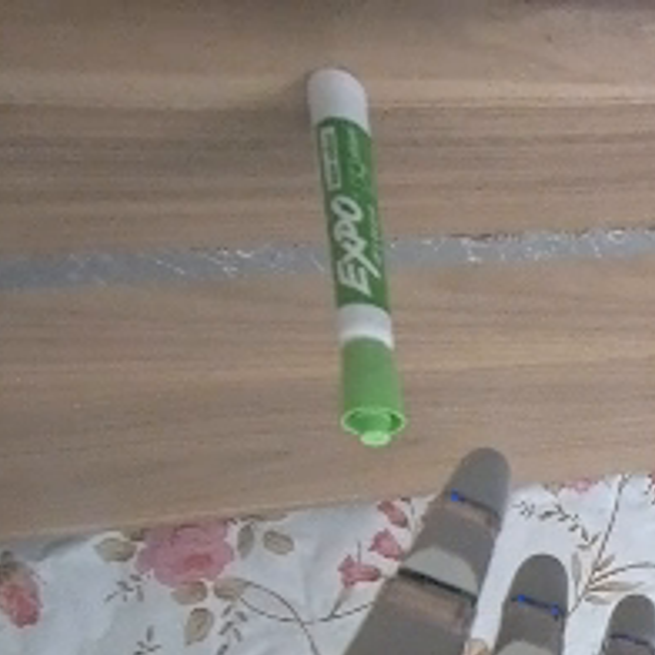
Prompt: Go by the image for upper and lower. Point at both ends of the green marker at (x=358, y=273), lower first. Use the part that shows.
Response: (x=376, y=446) and (x=336, y=69)

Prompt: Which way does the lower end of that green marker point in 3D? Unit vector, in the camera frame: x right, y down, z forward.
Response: [0.02, 0.84, -0.54]

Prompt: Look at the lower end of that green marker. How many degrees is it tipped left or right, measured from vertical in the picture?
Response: Right by 6 degrees

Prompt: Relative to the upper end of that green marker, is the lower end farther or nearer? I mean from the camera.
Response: Nearer

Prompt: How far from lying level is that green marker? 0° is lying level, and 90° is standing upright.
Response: 89 degrees

